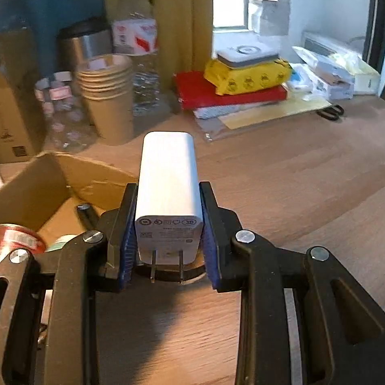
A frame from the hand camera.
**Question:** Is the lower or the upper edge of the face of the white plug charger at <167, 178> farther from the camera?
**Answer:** Upper.

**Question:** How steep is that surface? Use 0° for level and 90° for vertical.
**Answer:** 5 deg.

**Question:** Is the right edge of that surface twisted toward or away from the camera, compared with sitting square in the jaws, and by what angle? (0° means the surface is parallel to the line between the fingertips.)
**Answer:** 0 deg.

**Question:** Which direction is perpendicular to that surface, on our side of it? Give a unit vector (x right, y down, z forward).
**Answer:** x=0.06, y=-0.65, z=-0.76

